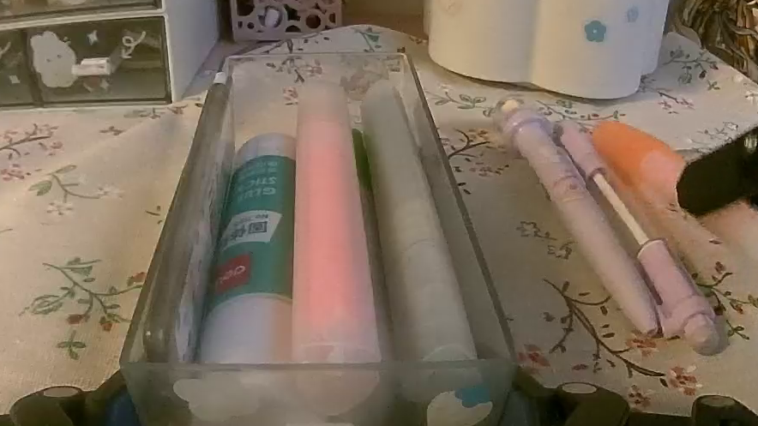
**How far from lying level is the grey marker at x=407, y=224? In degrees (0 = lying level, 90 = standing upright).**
1 degree

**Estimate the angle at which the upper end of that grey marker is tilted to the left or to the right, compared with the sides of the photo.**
left by 12 degrees

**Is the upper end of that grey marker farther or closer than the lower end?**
farther

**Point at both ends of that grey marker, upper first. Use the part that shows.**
x=374, y=81 and x=436, y=367

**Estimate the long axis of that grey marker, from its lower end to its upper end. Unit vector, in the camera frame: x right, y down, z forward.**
x=-0.09, y=-0.55, z=0.83

